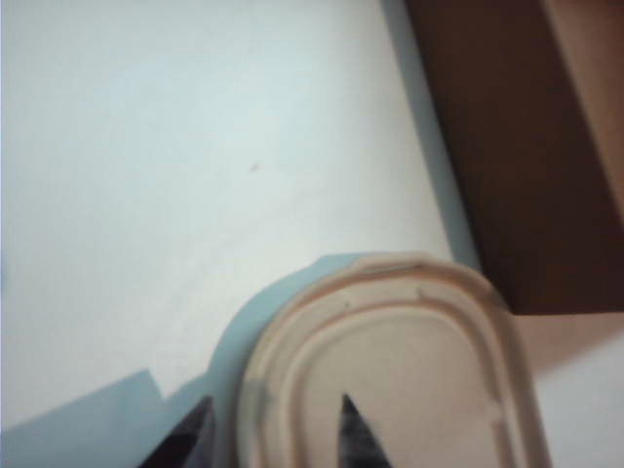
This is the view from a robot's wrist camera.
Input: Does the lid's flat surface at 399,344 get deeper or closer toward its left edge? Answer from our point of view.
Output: Closer.
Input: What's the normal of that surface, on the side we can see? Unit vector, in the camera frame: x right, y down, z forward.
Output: x=0.44, y=-0.13, z=-0.89
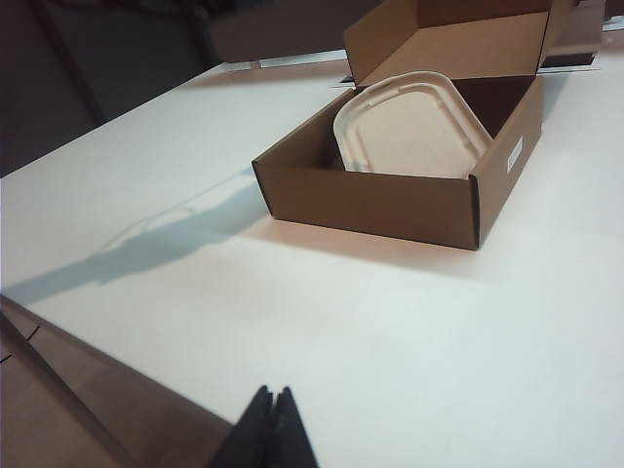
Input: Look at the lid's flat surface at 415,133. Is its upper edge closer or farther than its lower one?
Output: Farther.
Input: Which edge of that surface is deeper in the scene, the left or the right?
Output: The left edge.
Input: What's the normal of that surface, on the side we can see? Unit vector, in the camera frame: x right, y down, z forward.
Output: x=-0.42, y=-0.51, z=-0.75
